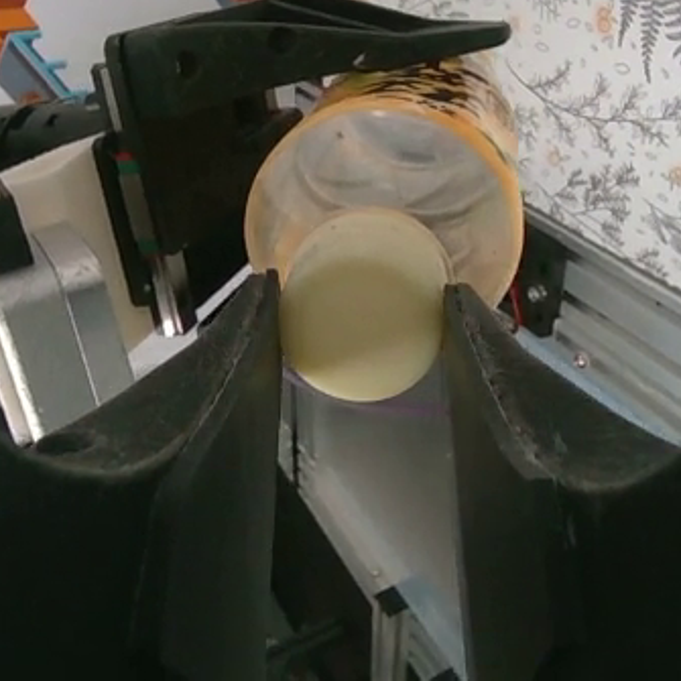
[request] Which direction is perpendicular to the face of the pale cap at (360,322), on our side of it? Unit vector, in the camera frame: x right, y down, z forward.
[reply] (0.00, 0.38, -0.92)
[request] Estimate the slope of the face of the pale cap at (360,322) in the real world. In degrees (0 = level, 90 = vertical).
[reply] 63 deg
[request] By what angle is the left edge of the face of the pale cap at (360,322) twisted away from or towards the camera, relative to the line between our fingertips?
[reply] Towards by 3 deg
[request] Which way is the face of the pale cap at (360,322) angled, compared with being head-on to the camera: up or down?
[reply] Down
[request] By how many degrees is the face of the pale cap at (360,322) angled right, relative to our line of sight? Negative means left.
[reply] 1
